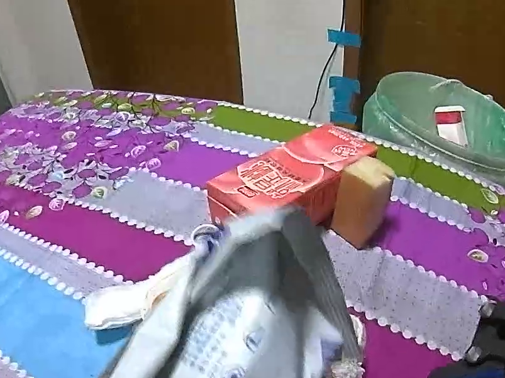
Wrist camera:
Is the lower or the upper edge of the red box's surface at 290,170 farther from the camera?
The upper edge.

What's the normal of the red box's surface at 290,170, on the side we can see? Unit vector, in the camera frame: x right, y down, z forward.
[-0.02, -0.81, -0.59]

